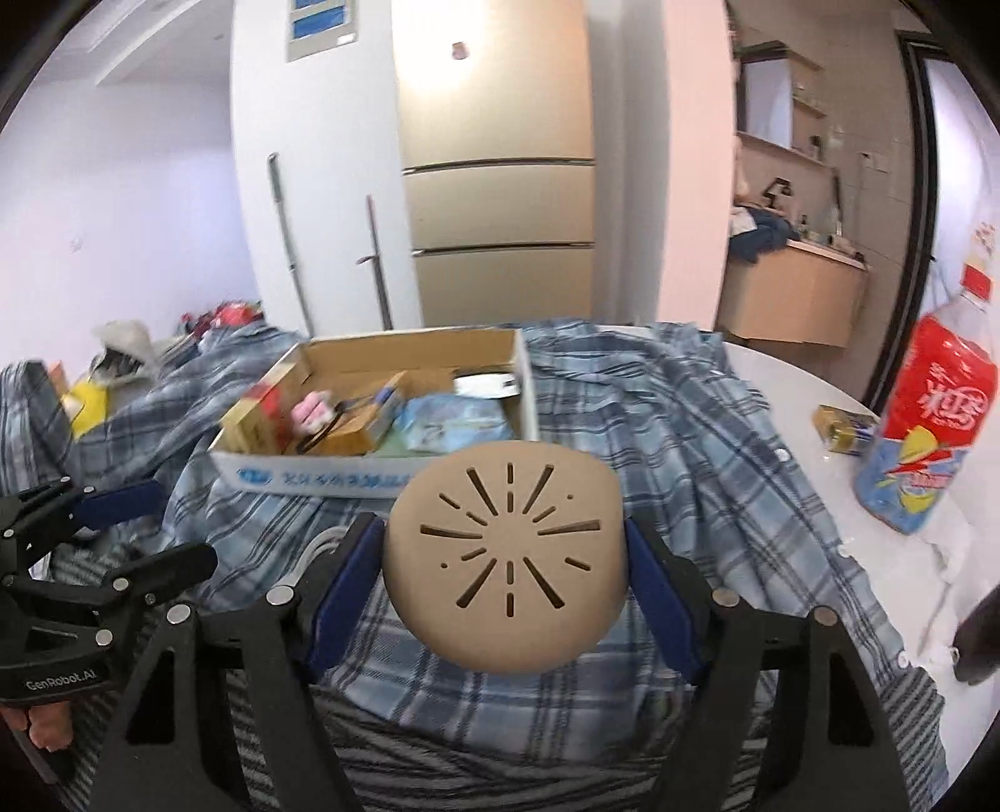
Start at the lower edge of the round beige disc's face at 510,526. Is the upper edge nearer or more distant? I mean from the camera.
more distant
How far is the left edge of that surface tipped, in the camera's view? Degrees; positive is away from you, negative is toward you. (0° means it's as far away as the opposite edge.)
4
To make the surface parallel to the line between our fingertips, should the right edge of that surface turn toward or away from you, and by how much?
turn it 6 deg away from me
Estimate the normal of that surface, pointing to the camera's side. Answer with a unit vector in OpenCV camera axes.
x=-0.09, y=-0.70, z=-0.71
